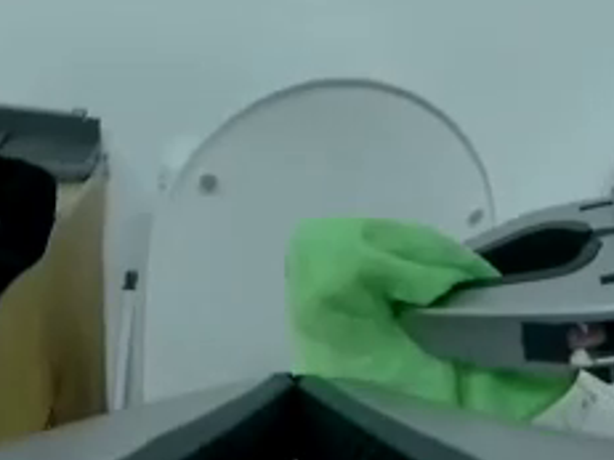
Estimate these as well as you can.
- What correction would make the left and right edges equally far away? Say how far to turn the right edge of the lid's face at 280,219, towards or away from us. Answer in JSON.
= {"turn": "towards", "degrees": 11}
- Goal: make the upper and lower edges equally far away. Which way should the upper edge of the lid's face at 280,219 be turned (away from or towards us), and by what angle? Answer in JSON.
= {"turn": "away", "degrees": 19}
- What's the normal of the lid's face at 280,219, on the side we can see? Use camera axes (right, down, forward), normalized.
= (0.24, 0.34, -0.91)
